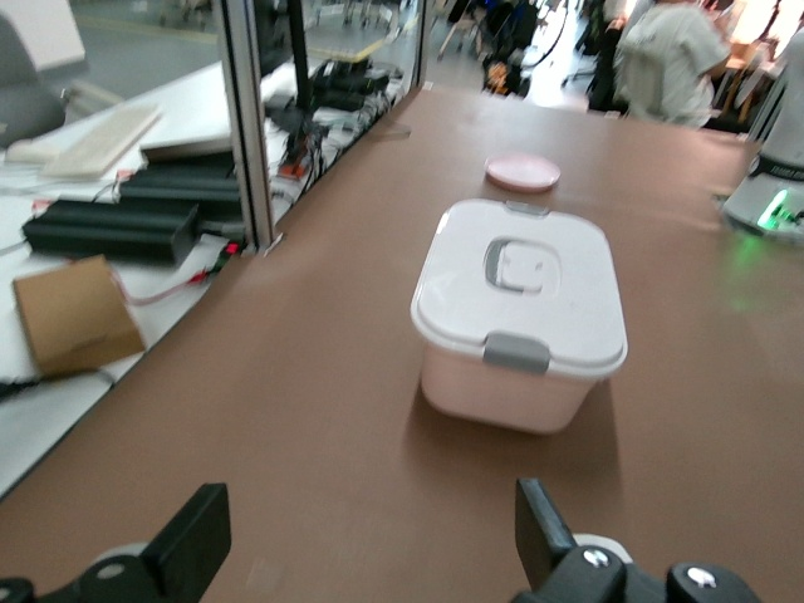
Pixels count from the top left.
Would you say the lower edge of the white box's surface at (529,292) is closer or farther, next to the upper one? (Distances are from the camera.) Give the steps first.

Normal (right, down, forward): [0.06, -0.78, -0.62]
Result: closer

